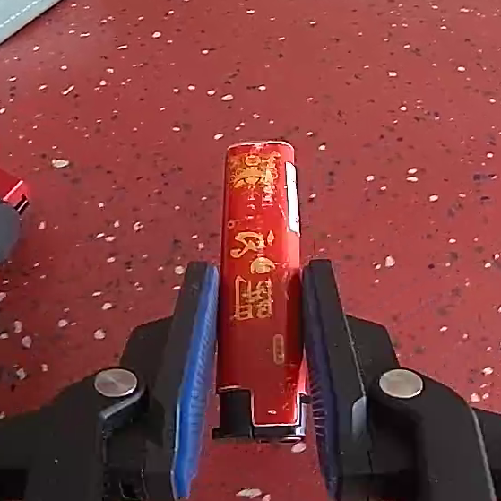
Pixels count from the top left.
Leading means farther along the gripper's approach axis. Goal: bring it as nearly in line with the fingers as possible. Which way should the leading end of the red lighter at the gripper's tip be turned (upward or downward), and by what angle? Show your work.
Ends: upper (257, 141); lower (261, 440)
Axis, lower to upper (right, down, forward): x=0.00, y=-0.86, z=0.50
Fingers: x=0.02, y=-0.45, z=0.89
Result: Turn it downward by 33 deg.
